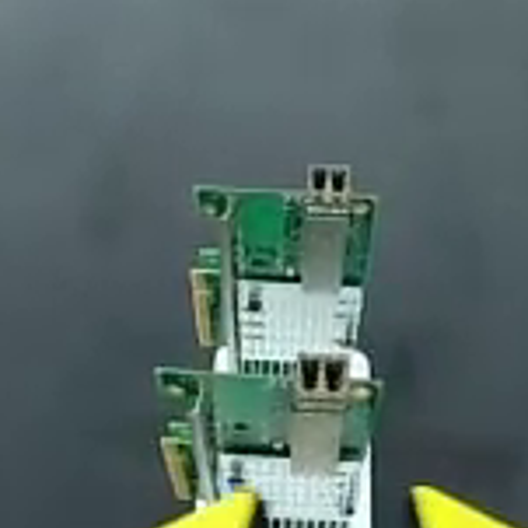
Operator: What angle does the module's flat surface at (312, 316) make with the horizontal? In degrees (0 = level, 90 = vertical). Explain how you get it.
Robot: Normal (right, down, forward): (-0.13, 0.70, -0.70)
Up: (-0.03, -0.66, -0.75)
Result: 86°.
